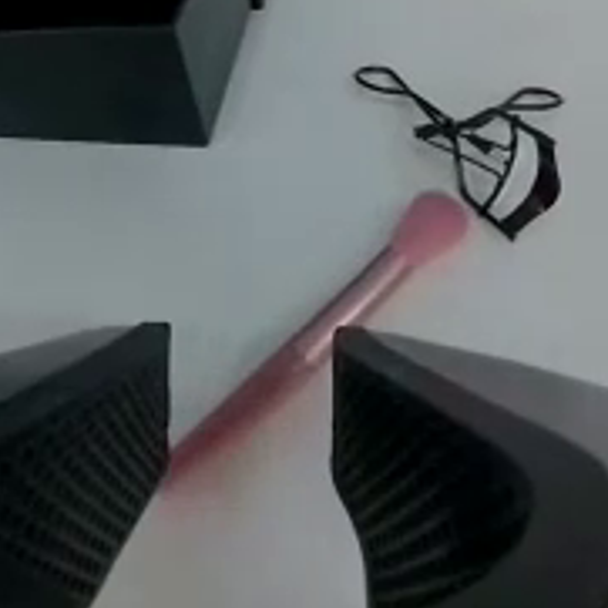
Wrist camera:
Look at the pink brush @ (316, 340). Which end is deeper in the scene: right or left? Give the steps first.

Ends: right (455, 200); left (160, 474)
Axis, left to right (right, down, forward): (0.72, -0.64, 0.28)
Result: The right end.

